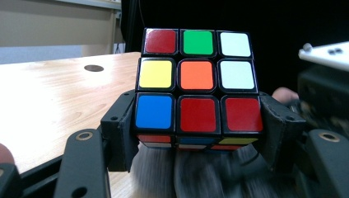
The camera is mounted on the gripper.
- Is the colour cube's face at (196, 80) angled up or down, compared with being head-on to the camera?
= up
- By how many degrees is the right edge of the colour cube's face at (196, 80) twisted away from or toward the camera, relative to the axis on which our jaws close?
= toward by 1 degree
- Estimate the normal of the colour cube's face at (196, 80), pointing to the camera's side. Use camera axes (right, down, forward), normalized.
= x=-0.01, y=-0.34, z=-0.94
